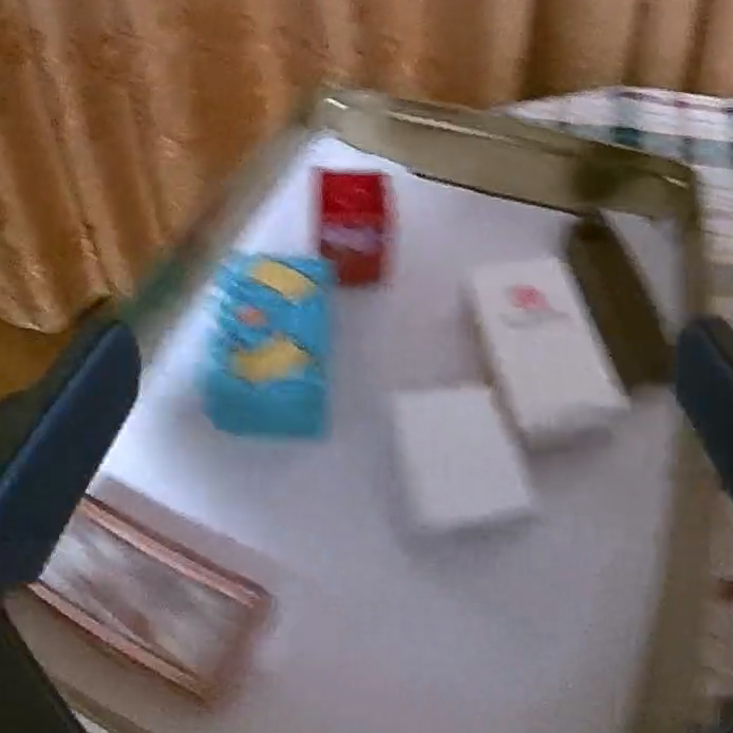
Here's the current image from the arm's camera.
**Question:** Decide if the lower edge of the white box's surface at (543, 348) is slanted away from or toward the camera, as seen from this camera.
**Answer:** Toward the camera

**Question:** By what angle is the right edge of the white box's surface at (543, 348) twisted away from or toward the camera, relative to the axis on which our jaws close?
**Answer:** 1 degree away from the camera

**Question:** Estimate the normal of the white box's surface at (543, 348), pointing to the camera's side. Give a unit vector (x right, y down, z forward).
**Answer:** (-0.02, -0.57, -0.82)

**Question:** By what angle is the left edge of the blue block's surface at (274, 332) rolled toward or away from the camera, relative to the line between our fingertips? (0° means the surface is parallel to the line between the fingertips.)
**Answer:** 4 degrees toward the camera

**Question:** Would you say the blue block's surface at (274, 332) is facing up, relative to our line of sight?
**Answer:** Yep

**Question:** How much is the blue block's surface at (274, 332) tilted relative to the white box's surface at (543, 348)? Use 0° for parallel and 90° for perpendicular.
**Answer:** 3 degrees

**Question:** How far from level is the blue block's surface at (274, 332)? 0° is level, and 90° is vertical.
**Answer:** 2 degrees

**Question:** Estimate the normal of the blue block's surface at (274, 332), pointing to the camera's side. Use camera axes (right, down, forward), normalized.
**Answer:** (0.04, -0.56, -0.83)

